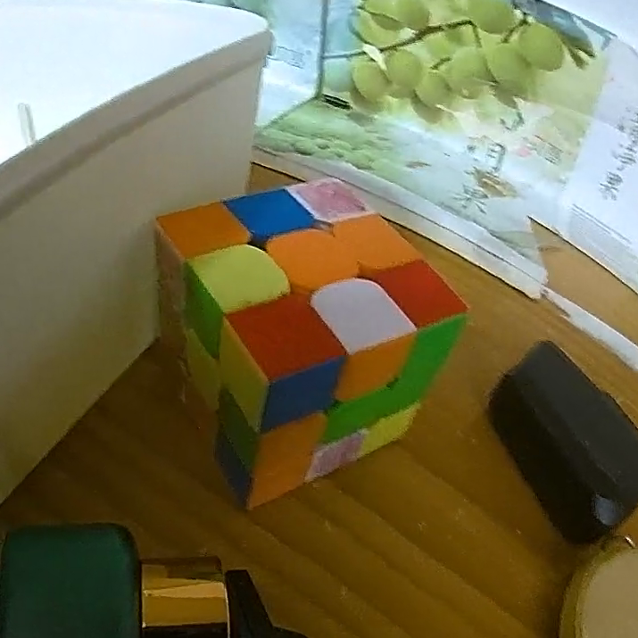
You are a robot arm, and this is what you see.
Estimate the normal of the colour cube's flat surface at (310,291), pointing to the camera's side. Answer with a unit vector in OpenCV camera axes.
(0.19, -0.68, -0.71)

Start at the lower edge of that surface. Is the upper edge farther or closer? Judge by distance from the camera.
farther

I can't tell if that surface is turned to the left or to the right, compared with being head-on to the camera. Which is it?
to the right

